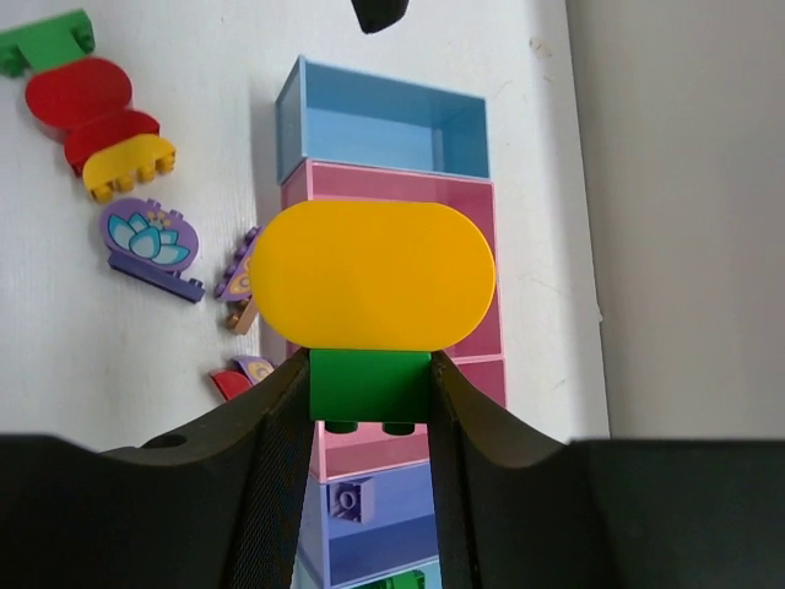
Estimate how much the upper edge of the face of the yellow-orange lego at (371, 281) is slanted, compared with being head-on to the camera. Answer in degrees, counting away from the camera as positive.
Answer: -2
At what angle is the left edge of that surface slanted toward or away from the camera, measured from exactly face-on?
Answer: Away by 3 degrees.
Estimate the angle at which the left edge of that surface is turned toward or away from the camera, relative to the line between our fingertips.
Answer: 0 degrees.
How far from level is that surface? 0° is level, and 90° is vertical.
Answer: 29 degrees.
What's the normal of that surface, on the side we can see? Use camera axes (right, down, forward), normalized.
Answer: [-0.01, 0.07, -1.00]
